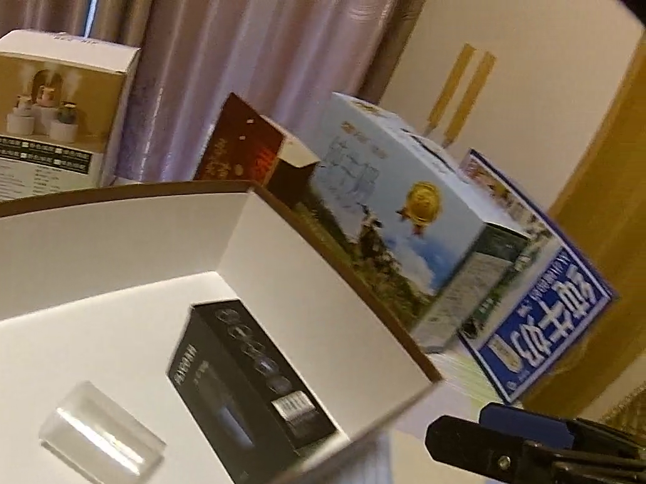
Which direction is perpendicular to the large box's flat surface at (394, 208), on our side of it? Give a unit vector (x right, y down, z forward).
(-0.73, -0.06, -0.68)

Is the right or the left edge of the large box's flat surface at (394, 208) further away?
the left edge

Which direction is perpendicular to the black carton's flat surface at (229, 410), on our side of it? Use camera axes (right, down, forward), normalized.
(-0.60, 0.06, -0.80)

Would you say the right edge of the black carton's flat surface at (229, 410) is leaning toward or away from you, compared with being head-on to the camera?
toward me

